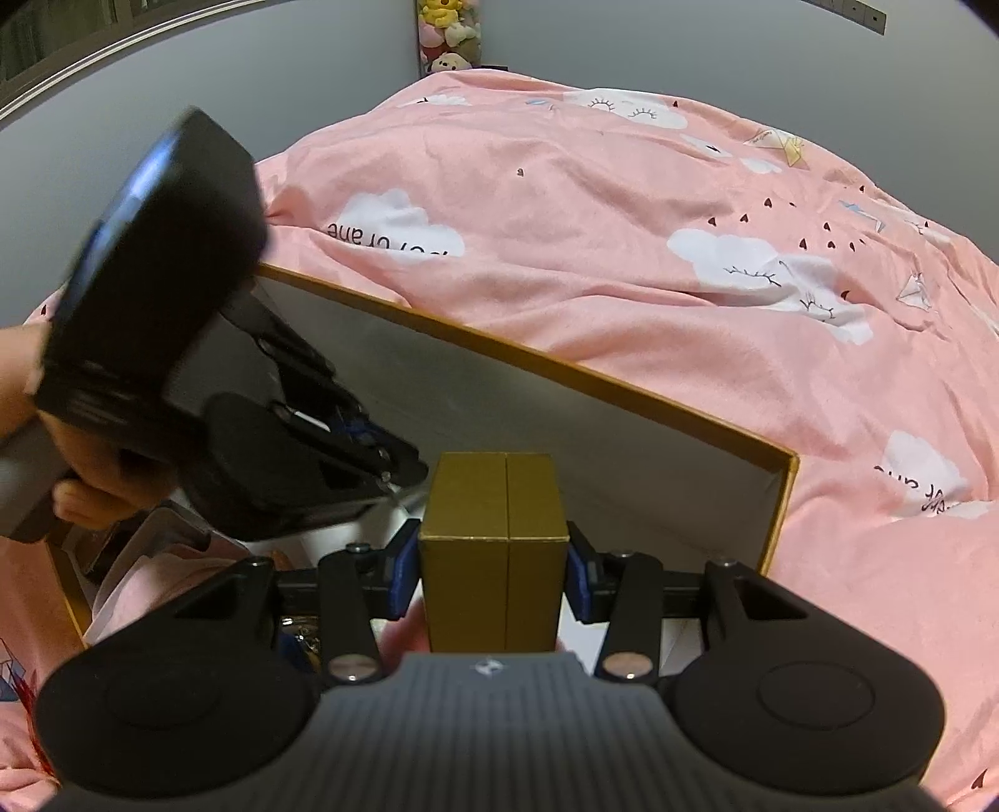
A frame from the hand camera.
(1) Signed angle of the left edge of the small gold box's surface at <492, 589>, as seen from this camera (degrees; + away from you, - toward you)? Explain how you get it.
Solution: Normal (right, down, forward): (0.00, 0.33, -0.94)
Result: 1
